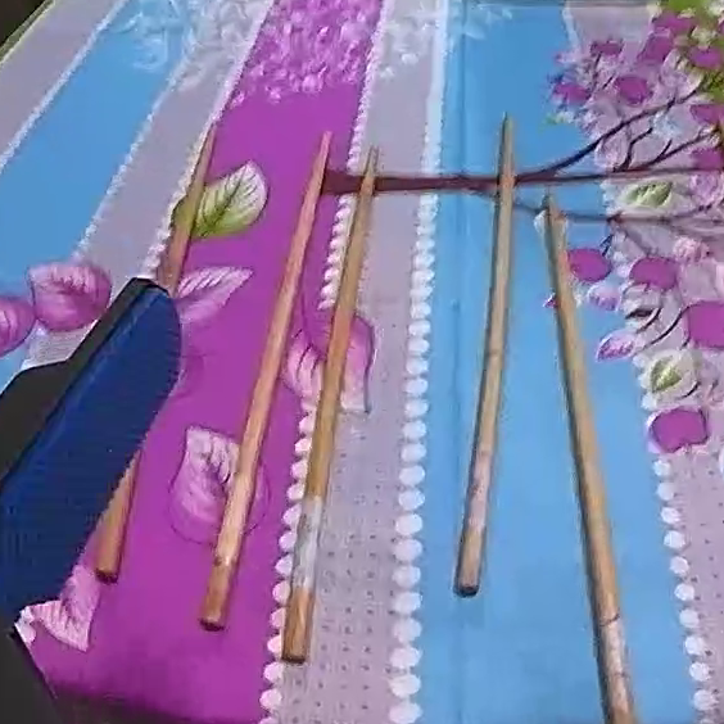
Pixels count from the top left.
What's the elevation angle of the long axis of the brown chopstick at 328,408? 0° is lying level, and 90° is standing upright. 0°.
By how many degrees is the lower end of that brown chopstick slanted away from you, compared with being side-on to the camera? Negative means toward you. -37
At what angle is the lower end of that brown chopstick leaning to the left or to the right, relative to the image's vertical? 9° left.
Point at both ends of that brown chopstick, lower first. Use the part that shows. 291,662 and 374,149
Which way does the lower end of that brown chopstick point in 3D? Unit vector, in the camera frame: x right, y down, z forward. [-0.12, 0.80, -0.59]
